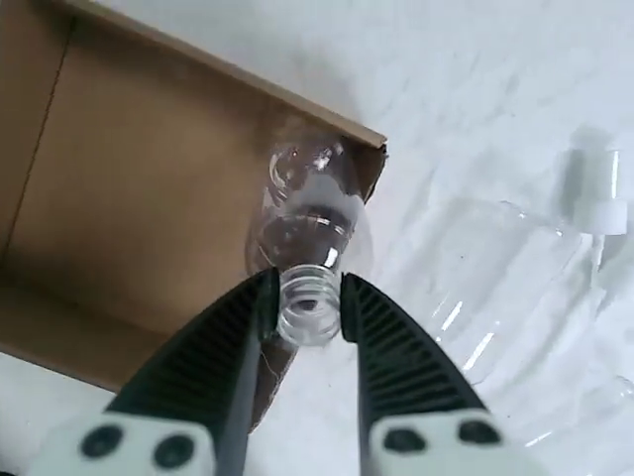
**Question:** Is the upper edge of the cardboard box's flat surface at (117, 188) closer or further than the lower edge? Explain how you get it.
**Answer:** Normal (right, down, forward): x=-0.03, y=0.24, z=-0.97
Result: Closer

